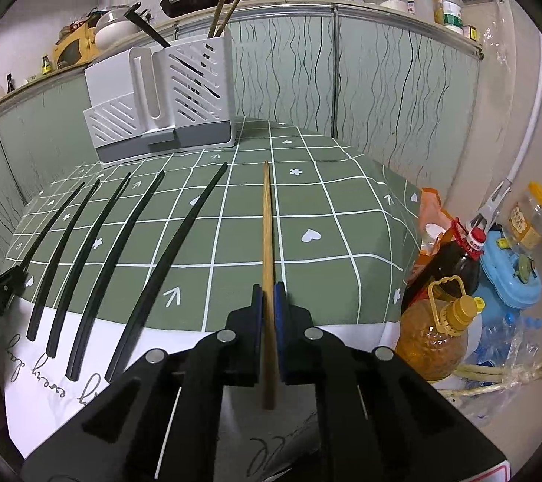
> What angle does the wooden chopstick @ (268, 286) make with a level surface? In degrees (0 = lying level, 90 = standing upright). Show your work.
Ends: upper (266, 160); lower (270, 409)
Axis, lower to upper (right, down, forward): (-0.02, -0.70, 0.72)
Up: (-0.02, -0.70, -0.71)
Result: 1°.
